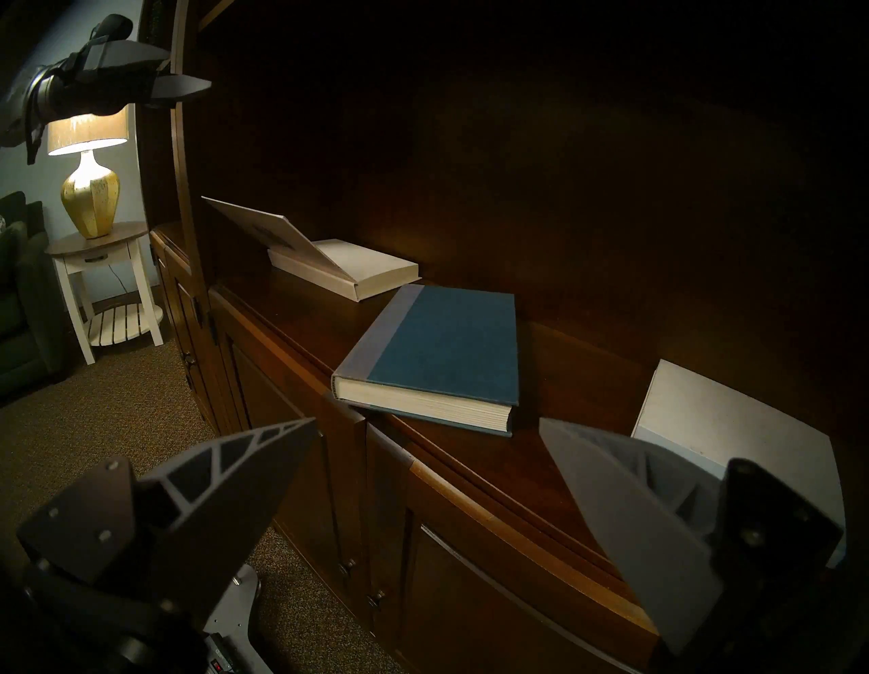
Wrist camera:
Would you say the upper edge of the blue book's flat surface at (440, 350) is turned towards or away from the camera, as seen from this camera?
away from the camera

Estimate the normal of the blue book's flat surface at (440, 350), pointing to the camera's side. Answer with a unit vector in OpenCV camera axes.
[0.08, -0.87, -0.49]

